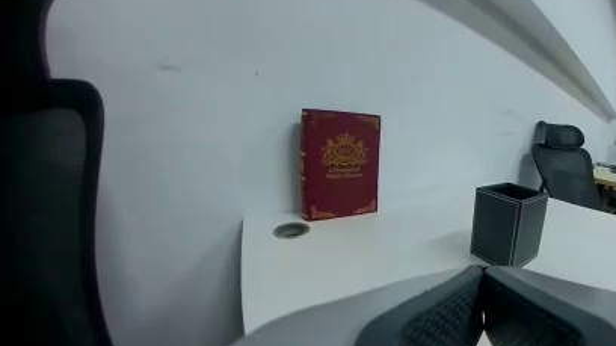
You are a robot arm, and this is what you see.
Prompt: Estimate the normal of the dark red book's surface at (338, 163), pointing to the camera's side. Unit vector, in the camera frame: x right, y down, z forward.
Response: [0.09, 0.18, -0.98]

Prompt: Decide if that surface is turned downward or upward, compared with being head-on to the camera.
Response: Down

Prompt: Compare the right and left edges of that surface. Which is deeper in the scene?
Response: Right

